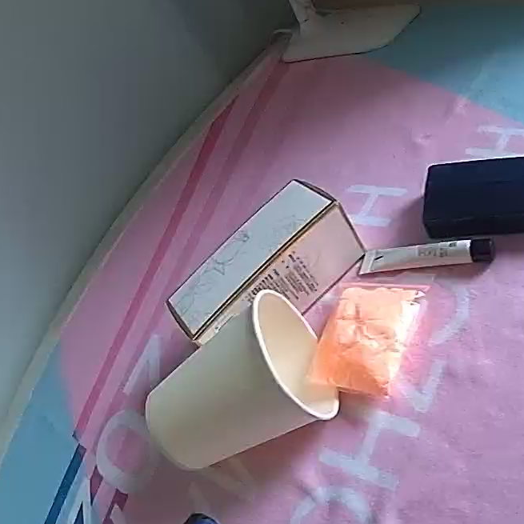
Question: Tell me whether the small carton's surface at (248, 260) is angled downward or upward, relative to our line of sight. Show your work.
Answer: Normal (right, down, forward): x=-0.49, y=-0.60, z=-0.64
Result: up

